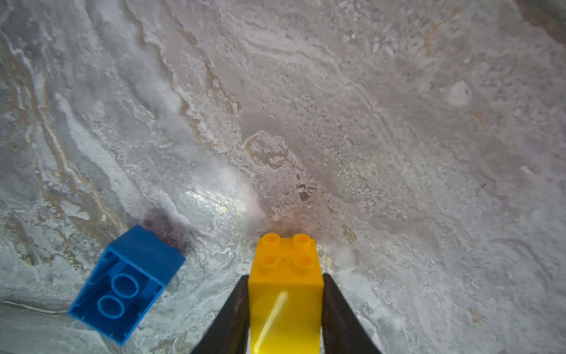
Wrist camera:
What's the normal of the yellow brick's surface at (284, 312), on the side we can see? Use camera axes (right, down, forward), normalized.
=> x=0.01, y=0.17, z=-0.99
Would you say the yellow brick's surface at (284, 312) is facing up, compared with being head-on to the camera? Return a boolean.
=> false
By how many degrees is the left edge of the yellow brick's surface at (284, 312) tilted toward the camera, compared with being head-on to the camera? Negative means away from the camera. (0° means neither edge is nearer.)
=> 1
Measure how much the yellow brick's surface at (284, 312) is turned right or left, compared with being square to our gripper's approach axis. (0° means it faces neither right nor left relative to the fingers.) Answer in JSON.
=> {"direction": "none", "degrees": 0}
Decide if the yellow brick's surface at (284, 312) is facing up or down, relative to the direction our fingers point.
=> up
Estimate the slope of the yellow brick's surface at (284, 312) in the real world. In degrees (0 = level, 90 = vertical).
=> 7°
